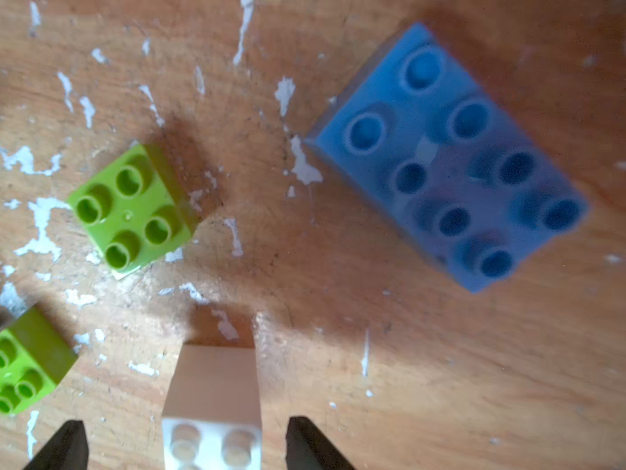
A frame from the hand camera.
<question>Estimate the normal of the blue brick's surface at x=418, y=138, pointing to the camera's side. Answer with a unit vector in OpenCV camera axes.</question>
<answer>[0.21, 0.23, -0.95]</answer>
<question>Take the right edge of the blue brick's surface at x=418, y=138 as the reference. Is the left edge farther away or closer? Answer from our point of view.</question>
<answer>closer</answer>
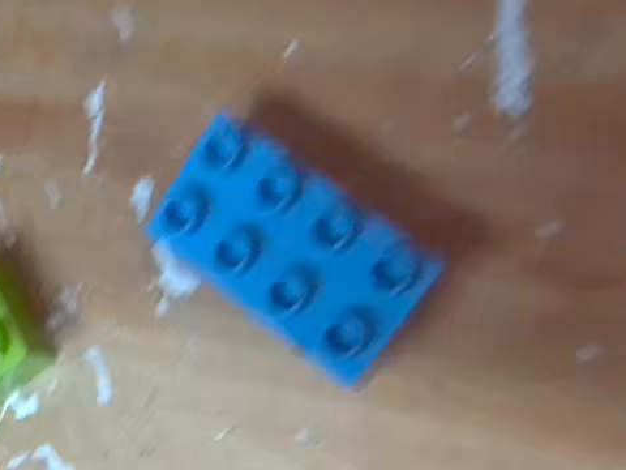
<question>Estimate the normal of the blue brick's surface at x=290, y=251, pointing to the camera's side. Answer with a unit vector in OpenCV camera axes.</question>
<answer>[-0.16, -0.23, -0.96]</answer>
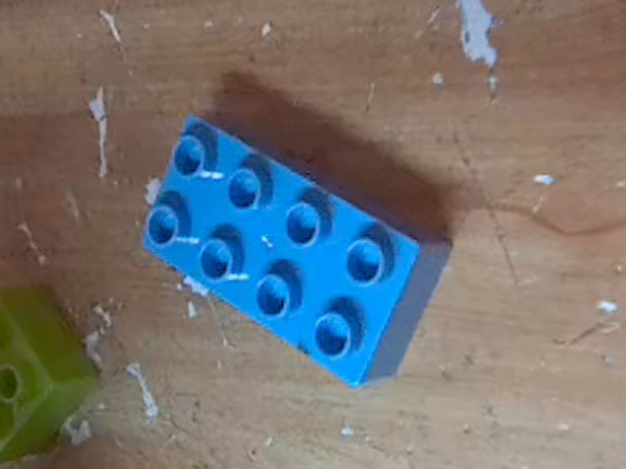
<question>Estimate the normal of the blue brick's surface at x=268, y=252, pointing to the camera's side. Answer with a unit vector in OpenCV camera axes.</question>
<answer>[-0.50, -0.05, -0.86]</answer>
